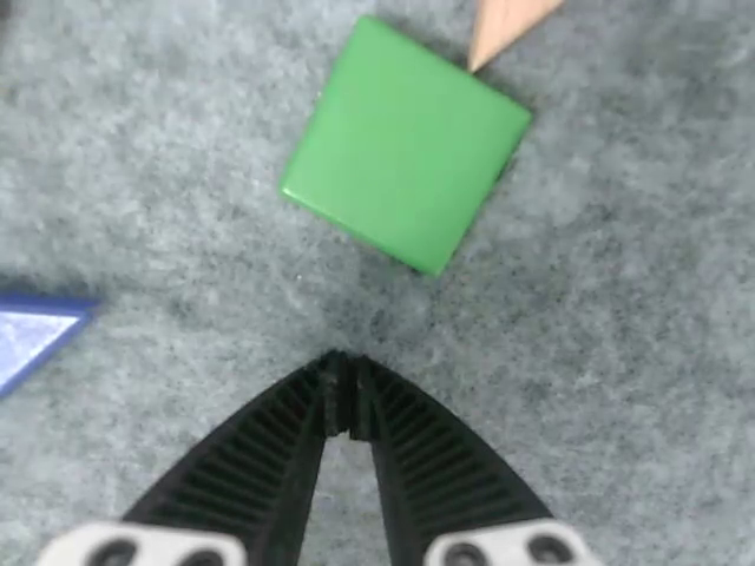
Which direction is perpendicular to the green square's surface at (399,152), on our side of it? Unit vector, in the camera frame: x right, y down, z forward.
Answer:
[0.03, 0.27, -0.96]
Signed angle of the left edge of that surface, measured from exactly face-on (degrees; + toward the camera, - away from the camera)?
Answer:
4
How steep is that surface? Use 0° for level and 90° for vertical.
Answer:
1°
